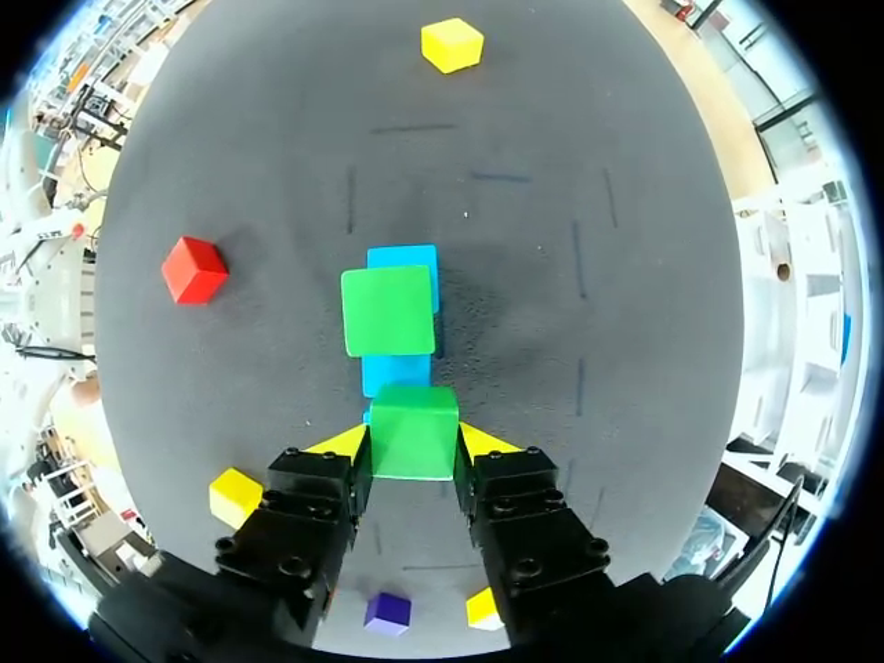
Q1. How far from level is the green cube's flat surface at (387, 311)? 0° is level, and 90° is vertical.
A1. 1°

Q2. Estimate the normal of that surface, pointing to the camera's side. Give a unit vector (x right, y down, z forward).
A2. [0.03, 0.09, -1.00]

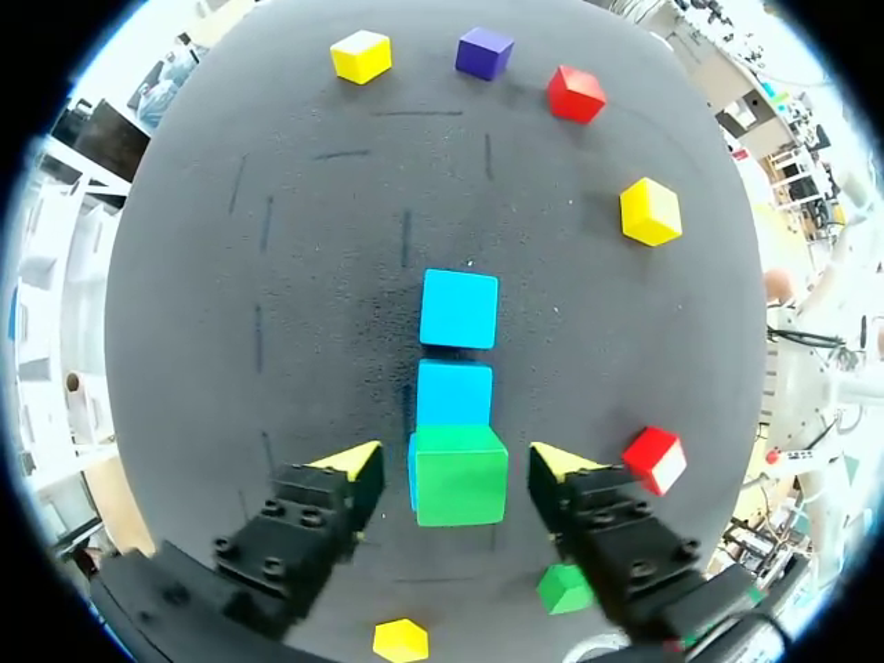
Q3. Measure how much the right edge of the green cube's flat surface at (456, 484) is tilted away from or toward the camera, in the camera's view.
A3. Away from the camera by 8°

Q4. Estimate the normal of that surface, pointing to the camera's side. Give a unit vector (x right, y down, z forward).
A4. [0.07, -0.02, -1.00]

